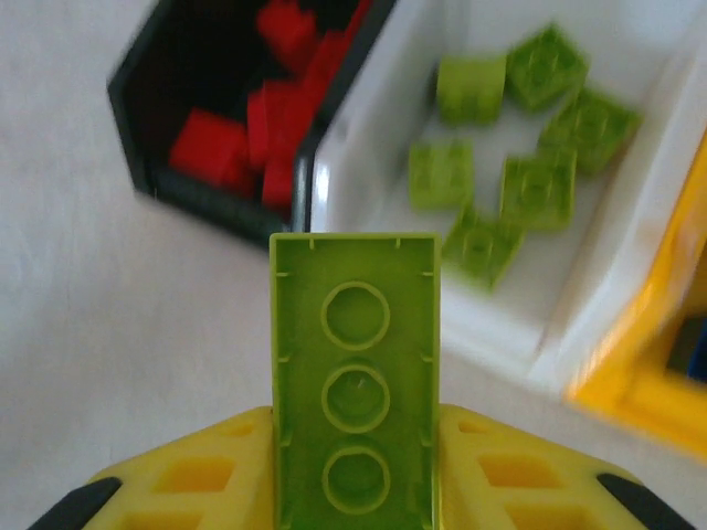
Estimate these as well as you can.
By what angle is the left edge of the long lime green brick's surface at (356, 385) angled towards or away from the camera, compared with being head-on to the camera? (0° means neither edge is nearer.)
1° away
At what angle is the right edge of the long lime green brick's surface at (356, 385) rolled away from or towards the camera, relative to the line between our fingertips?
1° towards
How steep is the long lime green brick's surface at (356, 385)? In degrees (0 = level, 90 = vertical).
18°
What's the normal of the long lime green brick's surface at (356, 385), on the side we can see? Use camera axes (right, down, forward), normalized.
x=-0.02, y=-0.01, z=-1.00
